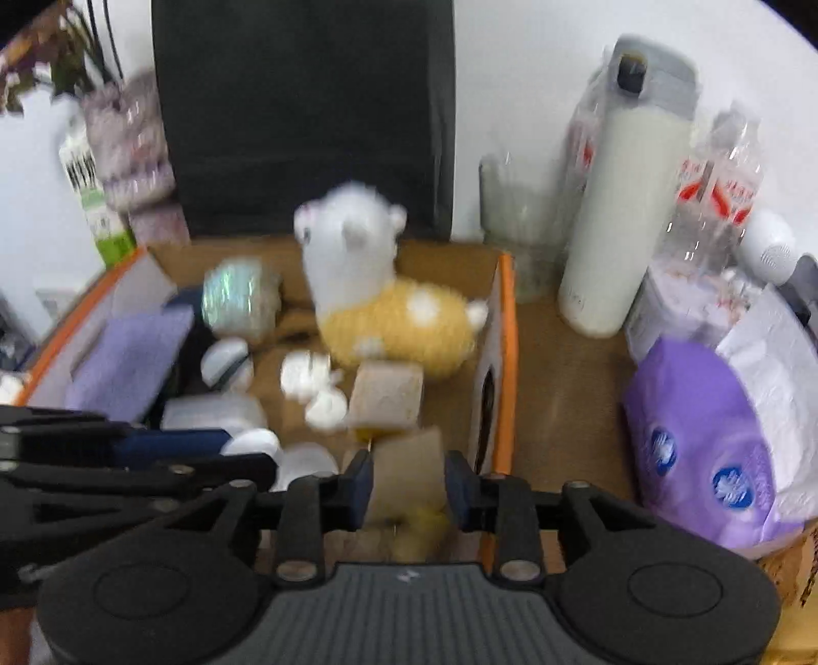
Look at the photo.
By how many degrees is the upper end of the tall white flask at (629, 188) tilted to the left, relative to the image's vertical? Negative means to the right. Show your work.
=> Ends: upper (654, 42); lower (583, 333)
Result: -14
